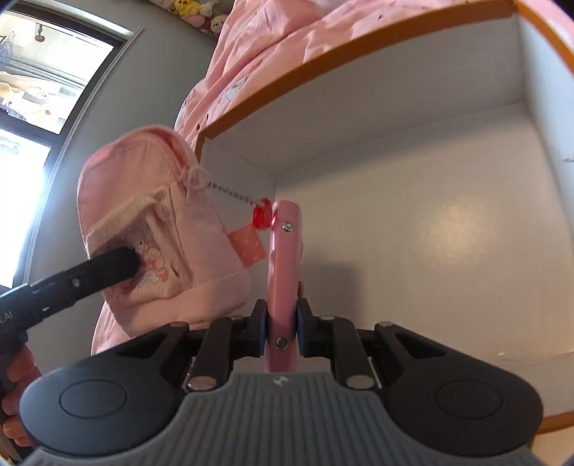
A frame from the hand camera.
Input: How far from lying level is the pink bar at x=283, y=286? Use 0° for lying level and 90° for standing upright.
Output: 2 deg
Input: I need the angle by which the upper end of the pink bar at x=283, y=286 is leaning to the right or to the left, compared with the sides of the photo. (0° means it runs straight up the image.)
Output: 2 deg to the right
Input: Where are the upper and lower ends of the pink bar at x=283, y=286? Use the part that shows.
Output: x=286, y=200 and x=280, y=372
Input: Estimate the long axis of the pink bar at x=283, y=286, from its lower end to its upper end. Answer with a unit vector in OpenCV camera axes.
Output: [0.03, -0.98, 0.22]
